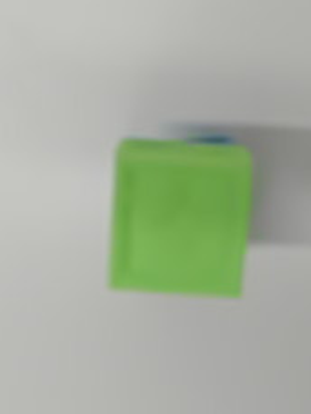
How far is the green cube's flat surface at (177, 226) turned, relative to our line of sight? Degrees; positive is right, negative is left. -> 4
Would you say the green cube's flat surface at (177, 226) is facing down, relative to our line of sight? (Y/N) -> Y
